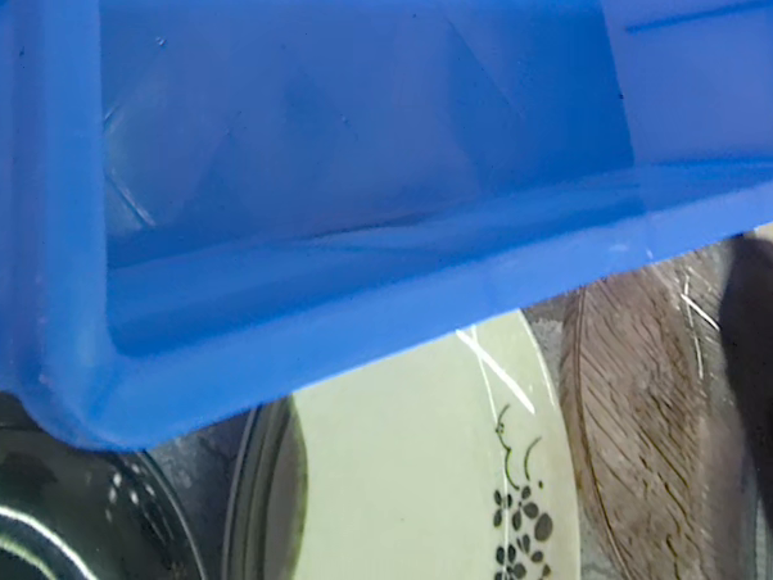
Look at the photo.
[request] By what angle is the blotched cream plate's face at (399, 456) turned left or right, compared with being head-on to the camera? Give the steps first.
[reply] Normal (right, down, forward): (0.71, 0.04, -0.70)
Result: 46° right
